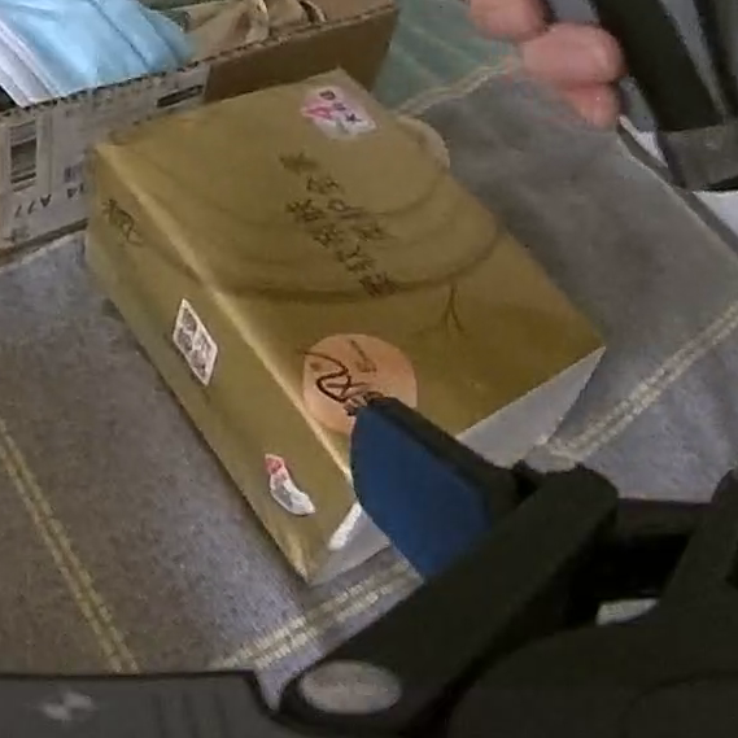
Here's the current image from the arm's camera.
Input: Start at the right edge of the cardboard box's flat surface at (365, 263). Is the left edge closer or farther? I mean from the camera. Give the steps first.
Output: Normal (right, down, forward): (0.28, -0.56, -0.78)
Result: Closer.
